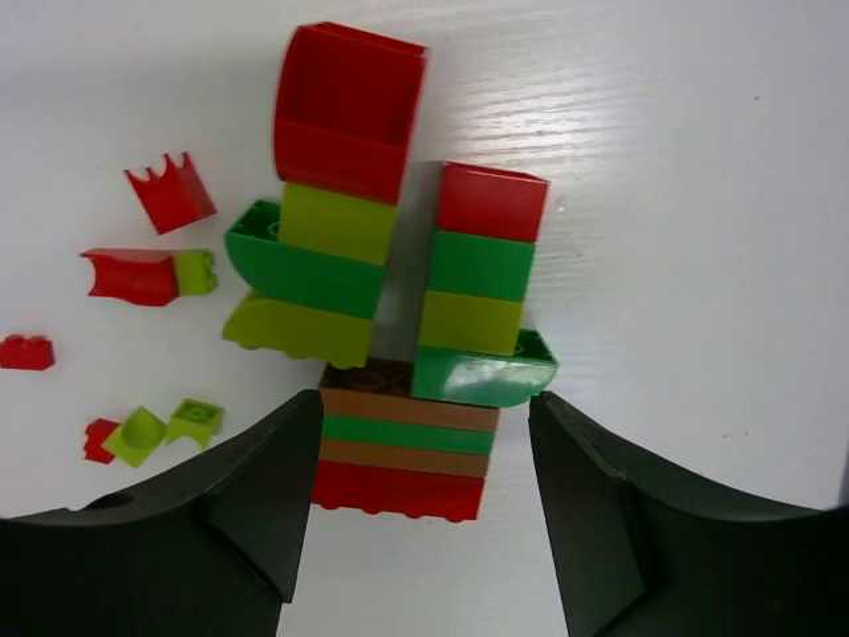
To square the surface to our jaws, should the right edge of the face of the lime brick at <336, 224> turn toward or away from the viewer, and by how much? turn it away from the viewer by 2°
